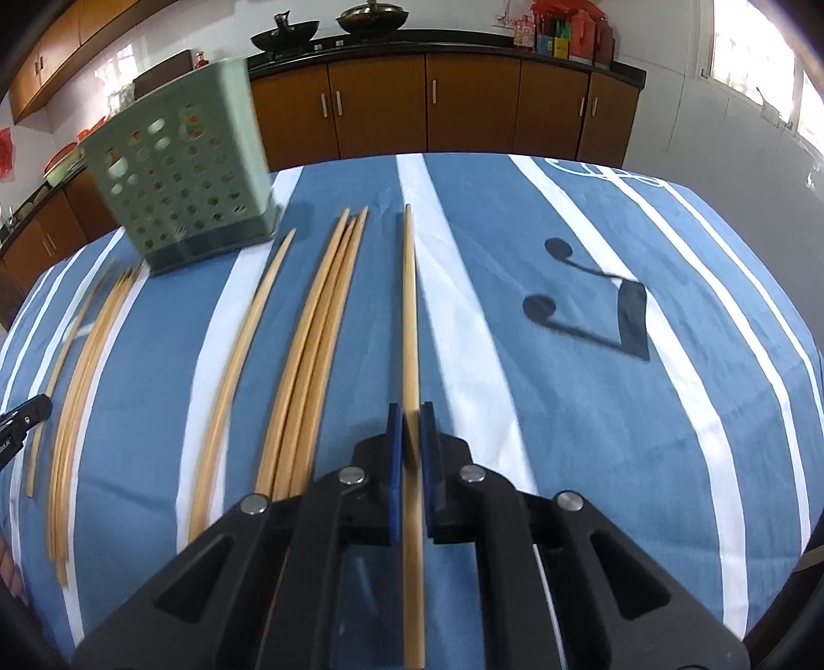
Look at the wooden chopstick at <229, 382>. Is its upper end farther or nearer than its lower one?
Farther.

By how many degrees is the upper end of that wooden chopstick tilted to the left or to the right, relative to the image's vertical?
Right by 17 degrees.

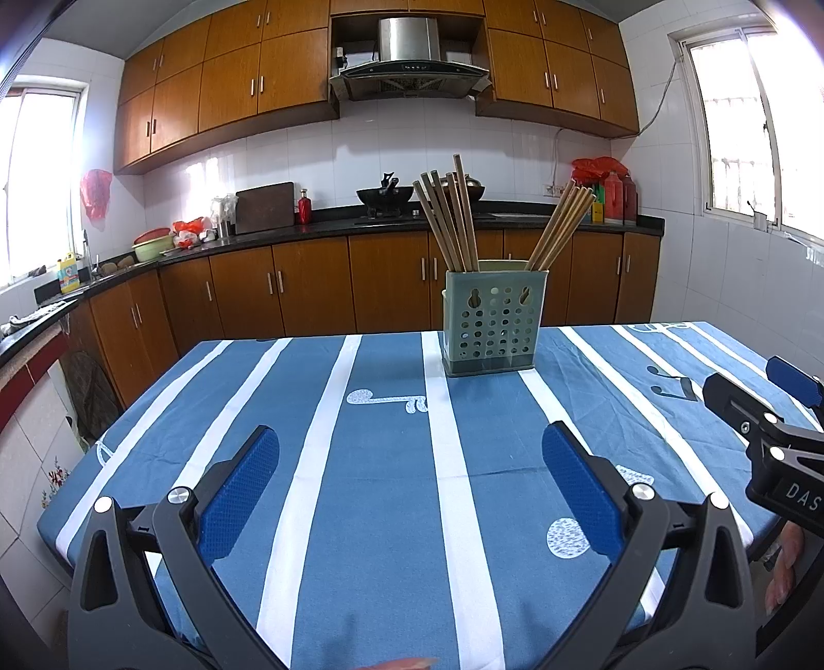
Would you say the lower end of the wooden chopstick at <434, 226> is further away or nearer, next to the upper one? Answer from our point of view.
Further away.

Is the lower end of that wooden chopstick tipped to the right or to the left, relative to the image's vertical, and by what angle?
Right by 23 degrees.

